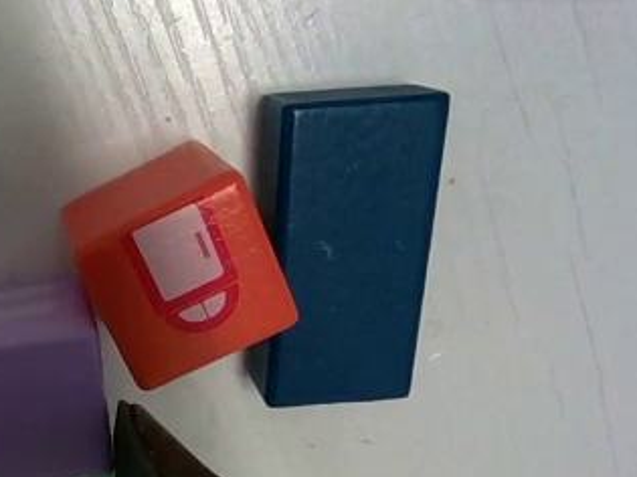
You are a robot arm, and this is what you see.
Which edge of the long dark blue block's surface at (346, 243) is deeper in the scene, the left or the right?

The right edge.

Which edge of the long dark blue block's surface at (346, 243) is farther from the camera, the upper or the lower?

The lower edge.

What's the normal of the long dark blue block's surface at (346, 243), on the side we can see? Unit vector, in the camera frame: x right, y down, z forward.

[0.34, 0.28, -0.90]

